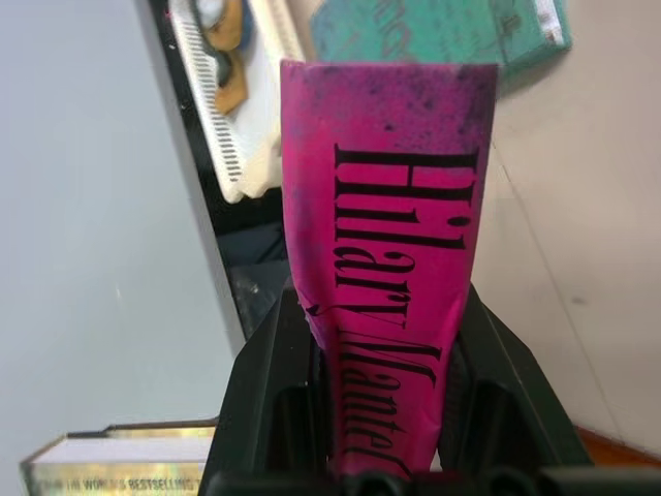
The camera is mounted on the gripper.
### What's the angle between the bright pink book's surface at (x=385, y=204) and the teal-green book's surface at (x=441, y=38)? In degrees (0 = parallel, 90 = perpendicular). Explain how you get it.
Normal (right, down, forward): (-0.12, 0.32, -0.94)
Other normal: (-0.85, 0.22, -0.48)
Result: 51 degrees.

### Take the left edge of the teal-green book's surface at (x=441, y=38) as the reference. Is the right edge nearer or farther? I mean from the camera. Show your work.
Normal (right, down, forward): (-0.85, 0.22, -0.48)
Result: Nearer.

